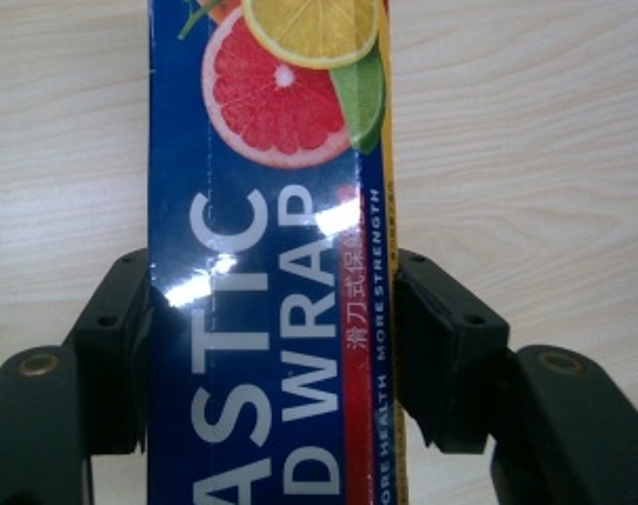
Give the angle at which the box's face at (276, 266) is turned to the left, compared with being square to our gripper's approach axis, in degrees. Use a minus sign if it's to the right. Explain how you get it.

Normal (right, down, forward): [0.18, -0.10, -0.98]
Fingers: [-0.19, -0.30, 0.93]
Result: 1

